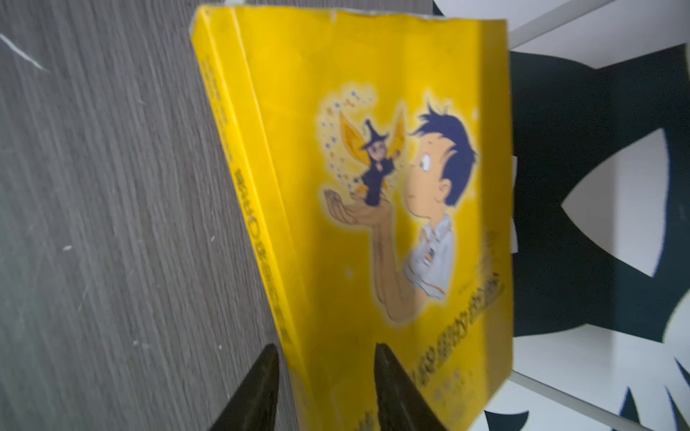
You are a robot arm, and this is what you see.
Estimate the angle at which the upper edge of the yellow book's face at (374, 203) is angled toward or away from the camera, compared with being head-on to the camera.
Toward by 3 degrees.
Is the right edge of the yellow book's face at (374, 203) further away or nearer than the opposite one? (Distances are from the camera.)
Further away.
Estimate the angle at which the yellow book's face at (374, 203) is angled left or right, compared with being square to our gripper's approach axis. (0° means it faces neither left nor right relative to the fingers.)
Right by 31 degrees.
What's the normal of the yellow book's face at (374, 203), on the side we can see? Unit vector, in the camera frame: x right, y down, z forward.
(0.56, 0.08, -0.83)
